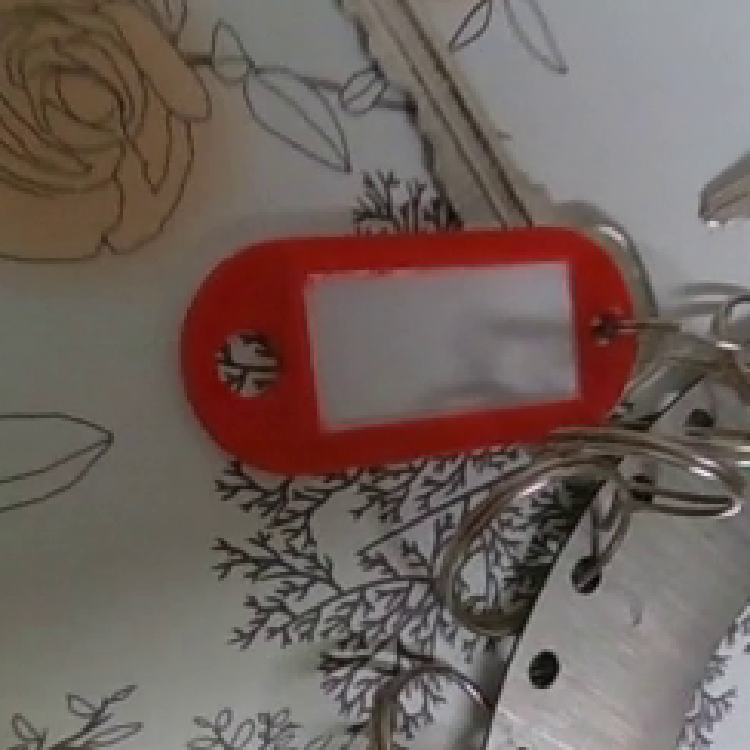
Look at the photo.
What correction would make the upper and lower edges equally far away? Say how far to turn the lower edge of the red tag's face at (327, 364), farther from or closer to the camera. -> Turn it 1 degree closer to the camera.
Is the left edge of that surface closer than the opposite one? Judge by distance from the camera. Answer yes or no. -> Yes.
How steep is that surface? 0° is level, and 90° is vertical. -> 7 degrees.
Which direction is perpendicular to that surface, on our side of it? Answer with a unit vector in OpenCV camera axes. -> x=0.34, y=0.02, z=-0.94
